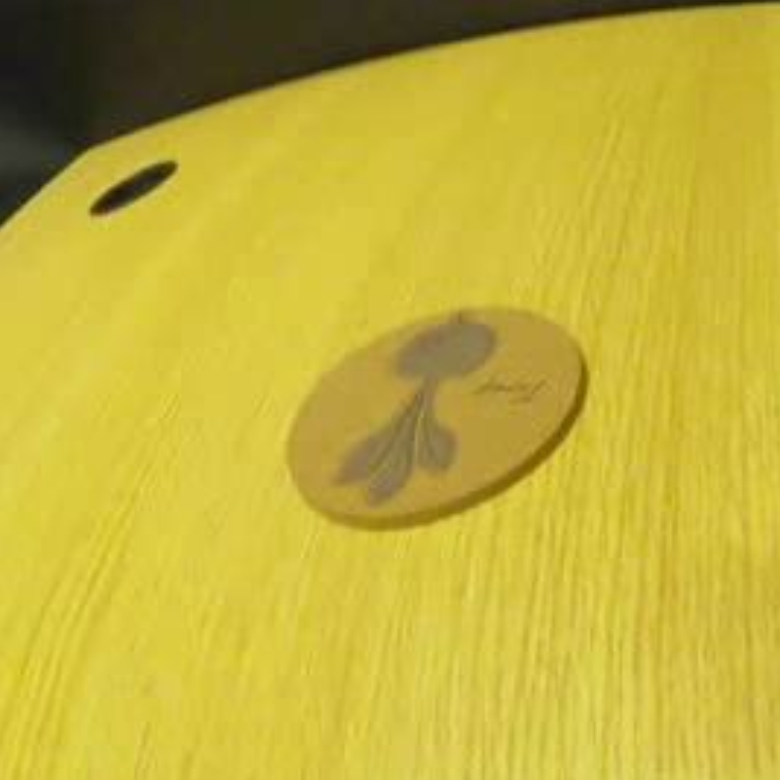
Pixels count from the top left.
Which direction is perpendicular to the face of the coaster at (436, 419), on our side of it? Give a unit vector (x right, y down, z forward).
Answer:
(-0.36, -0.73, -0.59)
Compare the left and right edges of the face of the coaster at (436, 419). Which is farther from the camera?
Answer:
Left
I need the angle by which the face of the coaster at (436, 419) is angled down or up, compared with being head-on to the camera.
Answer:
Up by 48 deg
